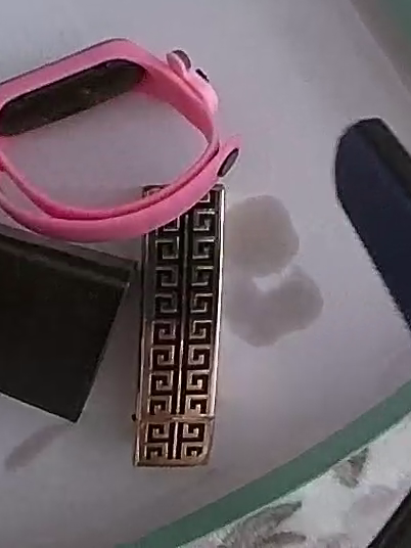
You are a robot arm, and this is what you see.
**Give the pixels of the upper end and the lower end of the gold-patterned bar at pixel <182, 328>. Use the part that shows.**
<188, 185> and <170, 468>

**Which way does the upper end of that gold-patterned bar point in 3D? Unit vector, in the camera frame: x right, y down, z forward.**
x=0.02, y=-0.99, z=-0.14

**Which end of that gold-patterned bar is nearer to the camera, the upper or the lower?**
the upper end

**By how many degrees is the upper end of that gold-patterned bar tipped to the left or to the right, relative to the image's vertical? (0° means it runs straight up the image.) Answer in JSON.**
{"direction": "right", "degrees": 4}

